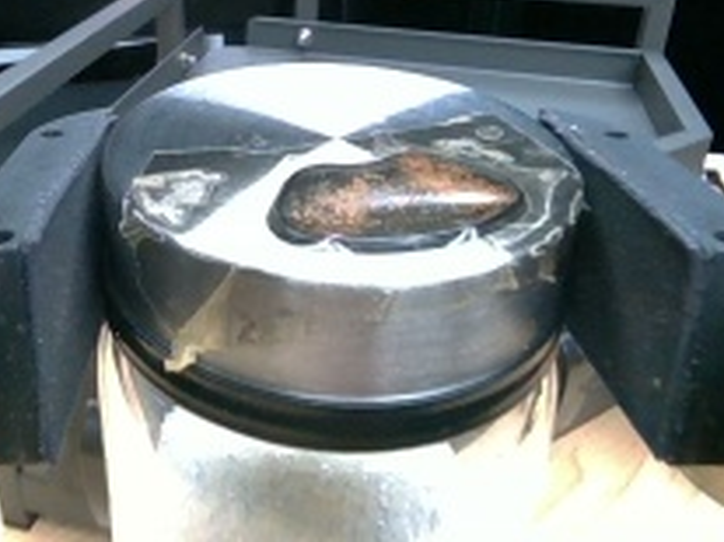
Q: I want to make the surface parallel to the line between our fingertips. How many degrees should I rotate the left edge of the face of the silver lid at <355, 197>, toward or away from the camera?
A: Turn it away from the camera by 1°
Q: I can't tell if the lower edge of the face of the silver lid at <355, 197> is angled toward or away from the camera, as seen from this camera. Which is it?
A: Toward the camera
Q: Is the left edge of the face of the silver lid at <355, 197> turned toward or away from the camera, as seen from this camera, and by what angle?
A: Toward the camera by 9°
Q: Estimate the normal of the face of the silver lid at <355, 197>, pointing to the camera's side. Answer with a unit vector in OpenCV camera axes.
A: (0.11, -0.75, -0.65)
